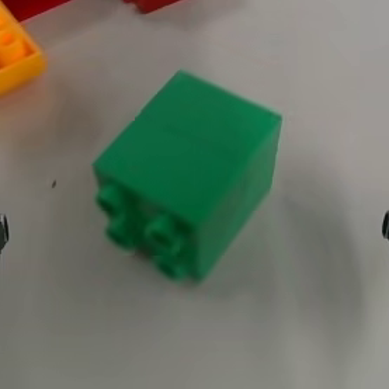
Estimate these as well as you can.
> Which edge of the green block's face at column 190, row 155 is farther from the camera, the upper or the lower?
The upper edge
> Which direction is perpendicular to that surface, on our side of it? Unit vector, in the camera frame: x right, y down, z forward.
(-0.01, -0.54, -0.84)
